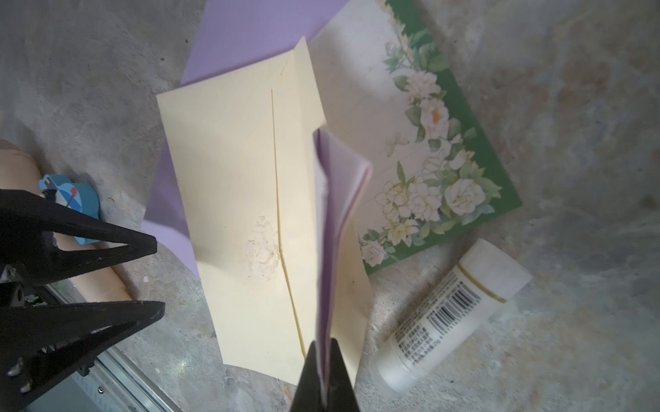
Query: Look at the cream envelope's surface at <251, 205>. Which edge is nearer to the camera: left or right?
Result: Right.
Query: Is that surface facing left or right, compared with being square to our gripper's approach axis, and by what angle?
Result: Left by 26°.
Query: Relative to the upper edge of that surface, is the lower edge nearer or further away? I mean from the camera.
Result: Further away.
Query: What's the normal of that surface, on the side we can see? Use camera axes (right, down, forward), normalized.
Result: [-0.38, 0.17, -0.91]
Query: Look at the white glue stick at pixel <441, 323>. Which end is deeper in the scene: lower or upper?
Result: Lower.
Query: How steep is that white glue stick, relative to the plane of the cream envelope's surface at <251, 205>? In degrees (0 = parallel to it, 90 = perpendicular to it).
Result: 5°.
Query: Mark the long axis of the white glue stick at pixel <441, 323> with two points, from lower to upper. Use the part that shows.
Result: <378, 388> and <508, 255>
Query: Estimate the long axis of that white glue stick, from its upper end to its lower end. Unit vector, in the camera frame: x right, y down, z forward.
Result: [-0.52, 0.81, 0.26]
